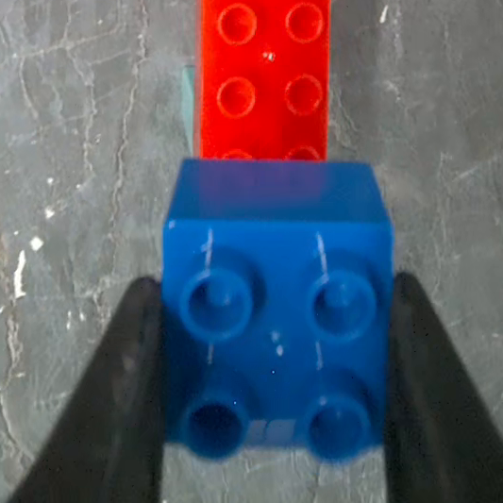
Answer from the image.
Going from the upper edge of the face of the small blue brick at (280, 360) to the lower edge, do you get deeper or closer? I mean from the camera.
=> deeper
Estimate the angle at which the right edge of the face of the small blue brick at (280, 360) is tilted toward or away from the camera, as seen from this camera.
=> away from the camera by 3 deg
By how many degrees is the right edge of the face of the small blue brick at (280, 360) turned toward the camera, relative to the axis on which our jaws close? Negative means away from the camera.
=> -3
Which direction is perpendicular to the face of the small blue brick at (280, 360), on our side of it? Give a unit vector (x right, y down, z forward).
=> [0.01, 0.35, -0.94]
